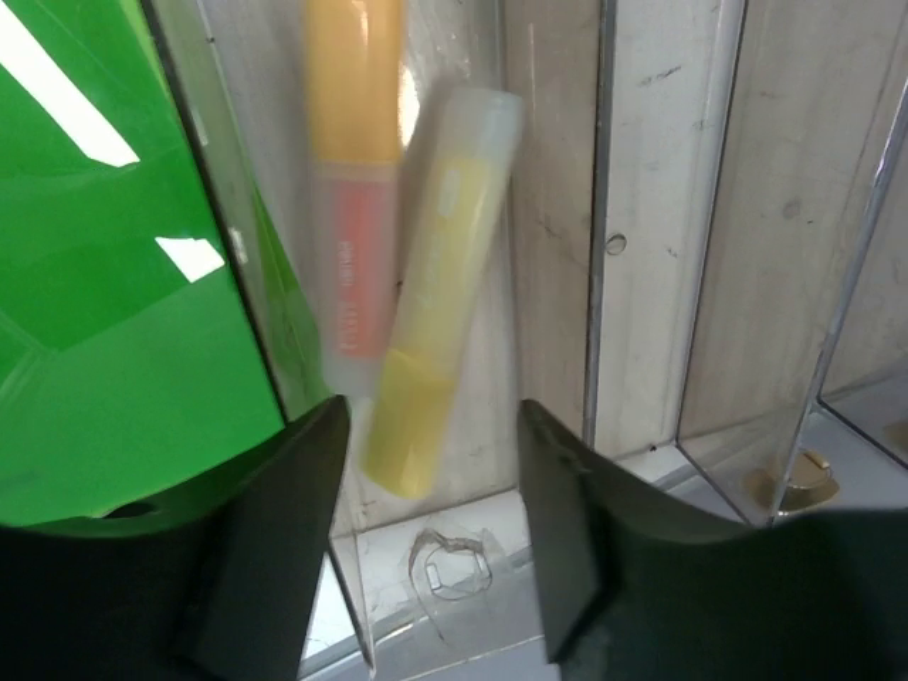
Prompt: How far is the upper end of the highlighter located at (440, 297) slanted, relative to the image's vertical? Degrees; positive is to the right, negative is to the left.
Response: 14

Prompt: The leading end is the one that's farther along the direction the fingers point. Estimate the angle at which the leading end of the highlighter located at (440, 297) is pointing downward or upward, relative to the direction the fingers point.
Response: 59° upward

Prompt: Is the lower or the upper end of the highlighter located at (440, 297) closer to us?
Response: the upper end

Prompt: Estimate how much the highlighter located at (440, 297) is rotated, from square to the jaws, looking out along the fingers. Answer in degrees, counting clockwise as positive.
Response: 15

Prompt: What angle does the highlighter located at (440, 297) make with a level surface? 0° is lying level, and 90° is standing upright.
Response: 7°

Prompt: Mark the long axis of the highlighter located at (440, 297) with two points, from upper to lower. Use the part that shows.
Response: (490, 89) and (393, 494)

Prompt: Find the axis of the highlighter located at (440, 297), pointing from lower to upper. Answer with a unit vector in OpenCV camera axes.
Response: (0.23, -0.92, -0.32)

